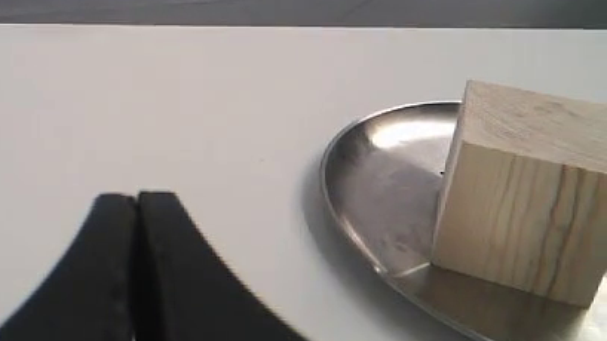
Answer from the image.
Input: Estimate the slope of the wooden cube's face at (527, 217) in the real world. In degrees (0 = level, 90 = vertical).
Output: 88°
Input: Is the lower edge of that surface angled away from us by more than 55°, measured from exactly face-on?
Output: no
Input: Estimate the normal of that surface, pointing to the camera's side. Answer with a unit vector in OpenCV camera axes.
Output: (-0.29, 0.49, -0.82)
